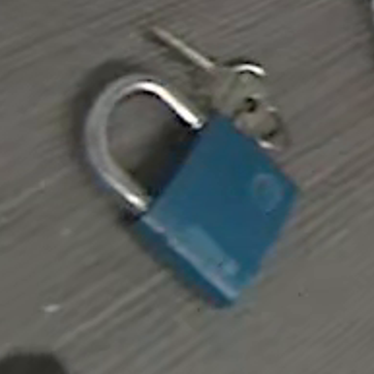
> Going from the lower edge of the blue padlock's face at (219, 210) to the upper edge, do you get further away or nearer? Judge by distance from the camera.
Further away
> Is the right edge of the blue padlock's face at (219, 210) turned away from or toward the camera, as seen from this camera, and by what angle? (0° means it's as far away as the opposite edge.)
27° away
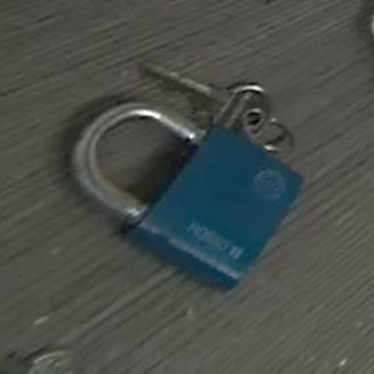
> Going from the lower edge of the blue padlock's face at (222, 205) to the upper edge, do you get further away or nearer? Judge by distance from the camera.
Further away
